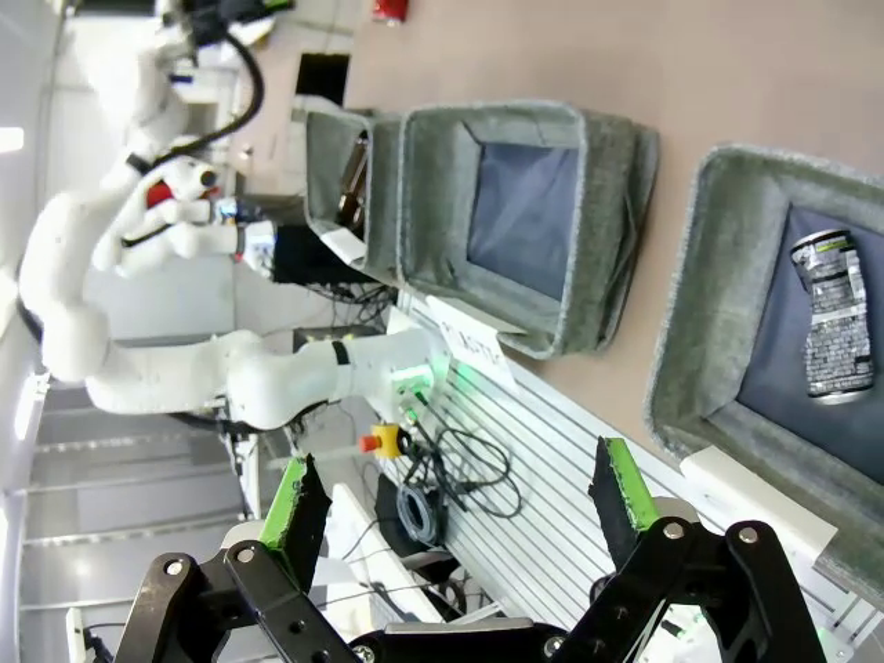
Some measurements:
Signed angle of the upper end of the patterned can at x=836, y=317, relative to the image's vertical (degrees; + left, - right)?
6
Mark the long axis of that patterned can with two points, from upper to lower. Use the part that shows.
x=824, y=231 and x=841, y=403
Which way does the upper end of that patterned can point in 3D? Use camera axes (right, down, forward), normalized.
(-0.13, -0.99, 0.02)
